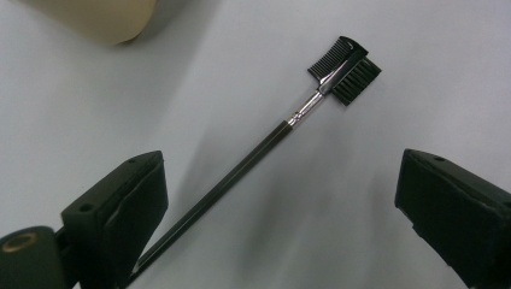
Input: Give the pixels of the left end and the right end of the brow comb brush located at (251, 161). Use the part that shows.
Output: (126, 278) and (367, 51)
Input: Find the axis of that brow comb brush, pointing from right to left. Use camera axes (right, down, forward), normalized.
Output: x=-0.73, y=0.69, z=0.01
